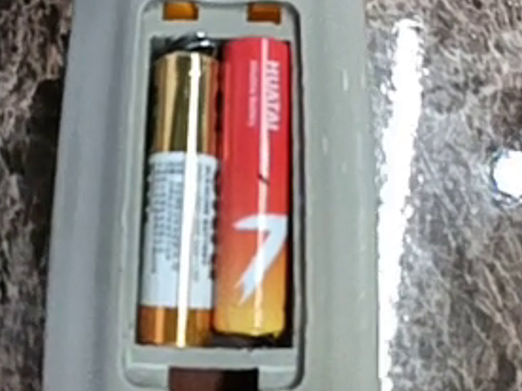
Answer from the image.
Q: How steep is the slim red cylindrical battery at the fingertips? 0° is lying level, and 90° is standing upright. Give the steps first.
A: Ends: upper (256,38); lower (252,336)
Axis, lower to upper (right, down, forward): (0.01, -0.98, 0.18)
Up: (0.13, -0.16, -0.98)
Result: 1°
